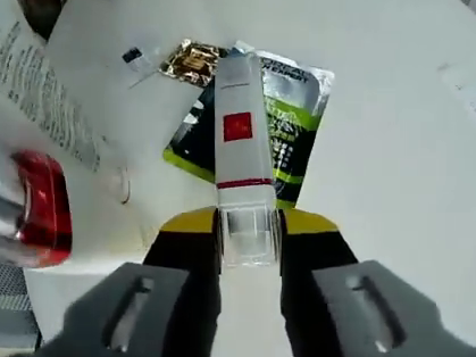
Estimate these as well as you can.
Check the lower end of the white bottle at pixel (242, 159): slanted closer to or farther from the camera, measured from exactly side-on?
closer
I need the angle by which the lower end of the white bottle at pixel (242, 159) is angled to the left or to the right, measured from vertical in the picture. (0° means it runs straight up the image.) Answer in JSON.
{"direction": "right", "degrees": 4}
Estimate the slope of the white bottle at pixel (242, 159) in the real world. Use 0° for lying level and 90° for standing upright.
5 deg
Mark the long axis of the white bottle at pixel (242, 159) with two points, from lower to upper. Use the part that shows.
(249, 266) and (236, 51)
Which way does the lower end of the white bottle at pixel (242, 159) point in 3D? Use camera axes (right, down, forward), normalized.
x=0.05, y=0.97, z=-0.22
